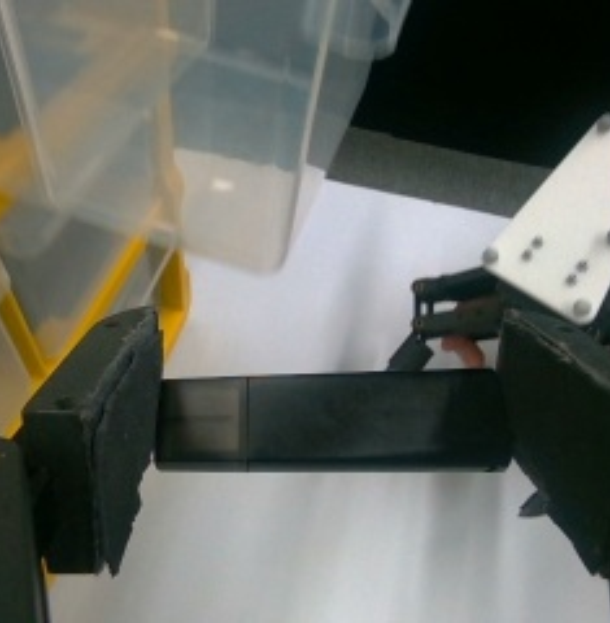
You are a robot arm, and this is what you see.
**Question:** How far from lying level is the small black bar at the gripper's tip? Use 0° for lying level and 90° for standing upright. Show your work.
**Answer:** Ends: right (508, 420); left (156, 427)
Axis, left to right (right, down, forward): [1.00, -0.03, 0.01]
Up: [0.12, -0.61, -0.79]
Result: 7°

